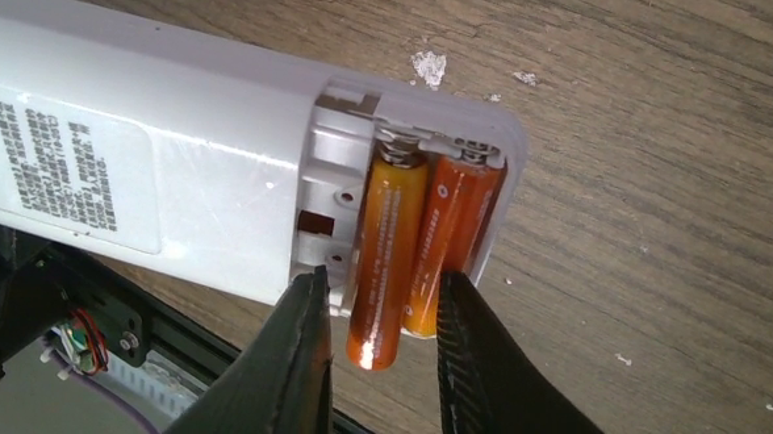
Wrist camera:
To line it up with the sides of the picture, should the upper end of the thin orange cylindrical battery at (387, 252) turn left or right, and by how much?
Turn it 9 degrees left

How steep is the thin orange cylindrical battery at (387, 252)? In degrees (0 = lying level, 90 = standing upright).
4 degrees

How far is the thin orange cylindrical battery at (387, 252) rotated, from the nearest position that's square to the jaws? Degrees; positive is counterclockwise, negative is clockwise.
-8

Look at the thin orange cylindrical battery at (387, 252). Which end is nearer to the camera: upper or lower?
Upper

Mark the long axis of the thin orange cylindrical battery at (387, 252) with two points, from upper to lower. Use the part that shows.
(405, 145) and (368, 369)

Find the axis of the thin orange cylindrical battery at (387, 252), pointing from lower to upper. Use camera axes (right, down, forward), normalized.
(0.13, -0.84, -0.52)

